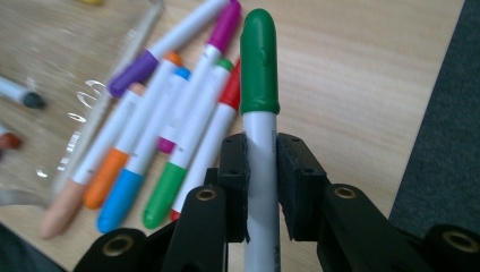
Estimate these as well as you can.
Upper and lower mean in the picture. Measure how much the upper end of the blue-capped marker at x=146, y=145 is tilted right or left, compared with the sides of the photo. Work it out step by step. Ends: upper x=182, y=67; lower x=105, y=233
Result: Right by 25 deg.
